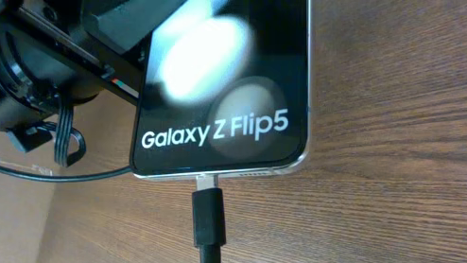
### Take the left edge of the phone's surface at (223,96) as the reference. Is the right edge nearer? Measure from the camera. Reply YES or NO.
YES

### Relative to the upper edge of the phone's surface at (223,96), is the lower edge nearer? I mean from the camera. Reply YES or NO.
YES

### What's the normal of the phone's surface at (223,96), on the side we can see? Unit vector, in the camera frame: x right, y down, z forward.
[-0.45, -0.34, -0.83]

